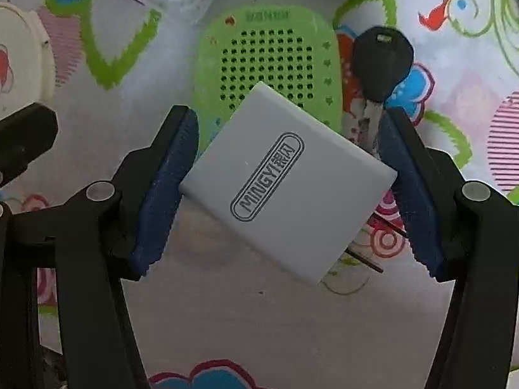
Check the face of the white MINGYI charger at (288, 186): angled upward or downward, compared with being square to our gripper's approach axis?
up

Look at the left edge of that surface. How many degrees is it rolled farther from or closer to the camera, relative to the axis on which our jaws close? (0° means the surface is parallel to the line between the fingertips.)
farther by 5°

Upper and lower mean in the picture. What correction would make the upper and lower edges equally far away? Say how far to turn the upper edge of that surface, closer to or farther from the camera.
turn it farther from the camera by 3°

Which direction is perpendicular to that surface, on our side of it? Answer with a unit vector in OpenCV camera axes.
x=-0.16, y=0.07, z=-0.99

